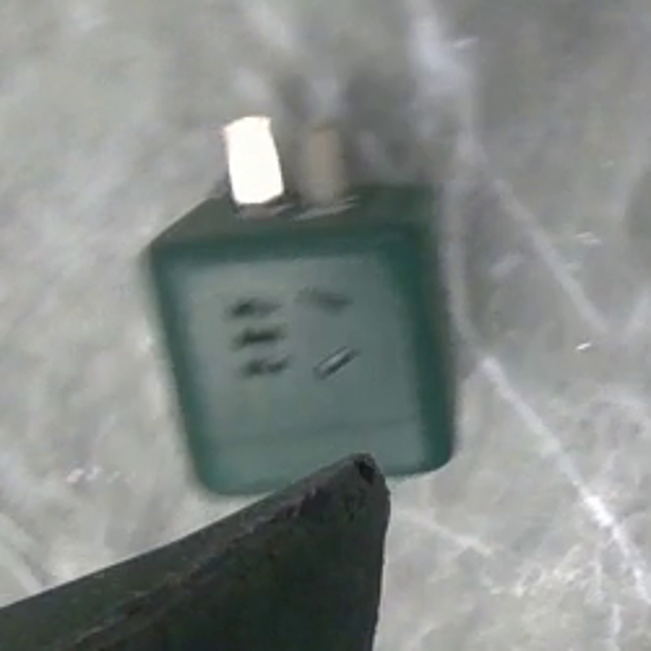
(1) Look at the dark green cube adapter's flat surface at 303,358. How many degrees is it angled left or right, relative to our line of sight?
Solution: left by 7°
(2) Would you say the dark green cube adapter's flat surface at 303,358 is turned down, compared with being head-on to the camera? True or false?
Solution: true
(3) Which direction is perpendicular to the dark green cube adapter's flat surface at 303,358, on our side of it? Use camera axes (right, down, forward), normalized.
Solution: x=-0.11, y=0.25, z=-0.96
